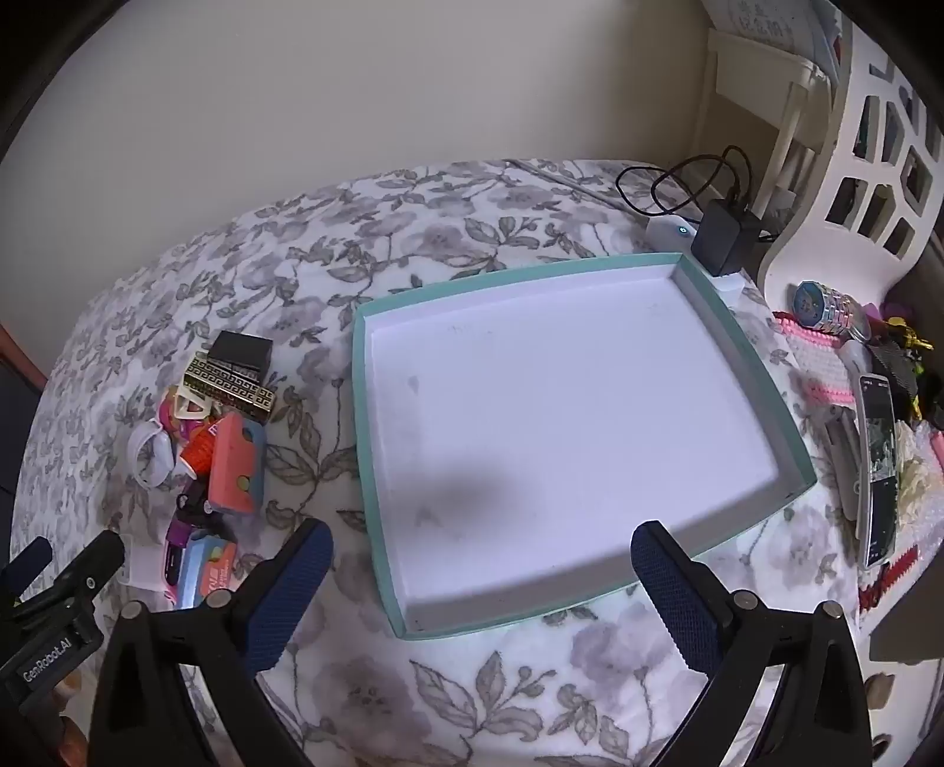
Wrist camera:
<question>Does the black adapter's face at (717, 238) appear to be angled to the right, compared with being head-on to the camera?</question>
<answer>No.</answer>
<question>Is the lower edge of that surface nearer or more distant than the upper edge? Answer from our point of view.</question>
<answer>More distant.</answer>
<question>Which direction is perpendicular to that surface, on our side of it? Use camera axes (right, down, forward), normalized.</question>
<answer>(-0.92, 0.36, -0.12)</answer>
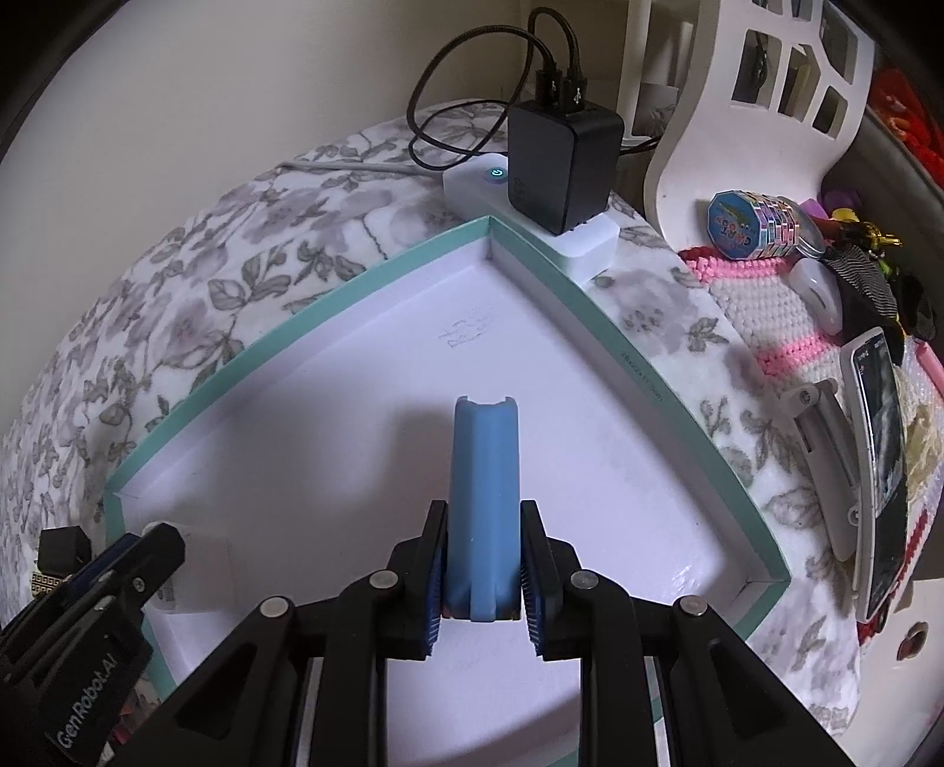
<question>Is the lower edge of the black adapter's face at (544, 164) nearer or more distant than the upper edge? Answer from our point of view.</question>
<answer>More distant.</answer>
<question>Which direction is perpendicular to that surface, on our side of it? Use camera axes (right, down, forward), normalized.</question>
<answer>(-0.76, 0.62, -0.22)</answer>
